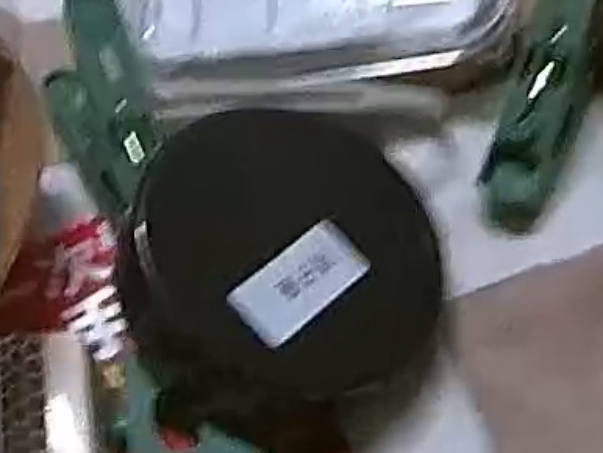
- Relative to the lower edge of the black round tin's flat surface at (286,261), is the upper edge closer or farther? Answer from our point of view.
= farther
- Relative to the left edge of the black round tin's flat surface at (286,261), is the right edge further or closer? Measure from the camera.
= further
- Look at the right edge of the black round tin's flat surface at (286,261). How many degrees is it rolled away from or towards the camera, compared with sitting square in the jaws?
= away by 15 deg
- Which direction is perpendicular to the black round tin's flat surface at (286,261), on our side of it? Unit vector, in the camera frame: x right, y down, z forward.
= x=0.26, y=-0.36, z=-0.90
